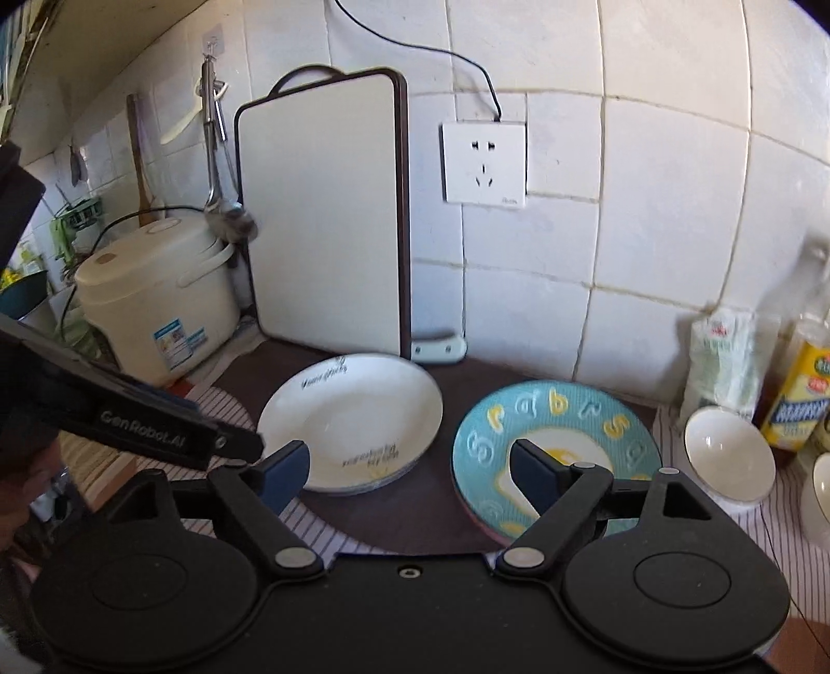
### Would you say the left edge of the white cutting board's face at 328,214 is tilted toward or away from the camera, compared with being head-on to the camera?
Away.

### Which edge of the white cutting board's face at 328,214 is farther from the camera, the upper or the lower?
Lower.

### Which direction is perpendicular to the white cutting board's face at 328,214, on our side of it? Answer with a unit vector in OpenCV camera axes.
[-0.45, 0.39, -0.80]

